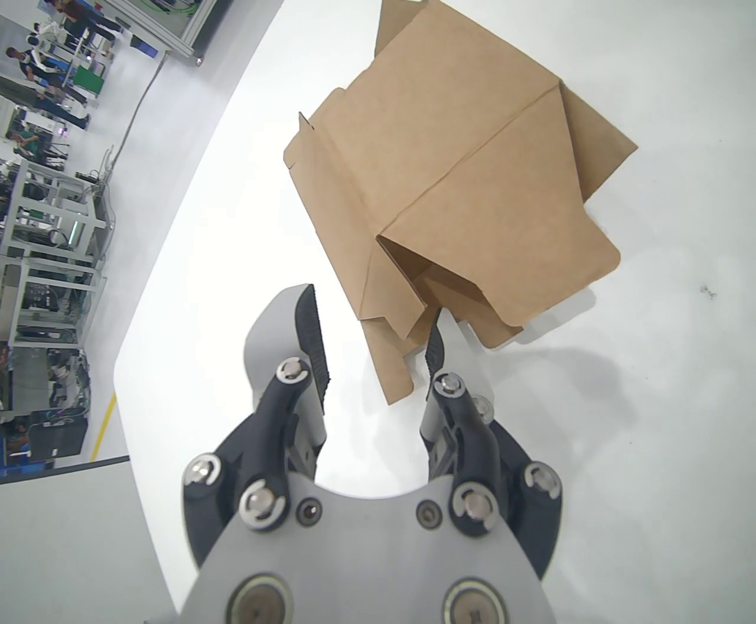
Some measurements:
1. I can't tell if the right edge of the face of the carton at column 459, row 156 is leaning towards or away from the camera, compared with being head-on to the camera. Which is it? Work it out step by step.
Normal (right, down, forward): [-0.48, -0.08, -0.87]
Result: towards
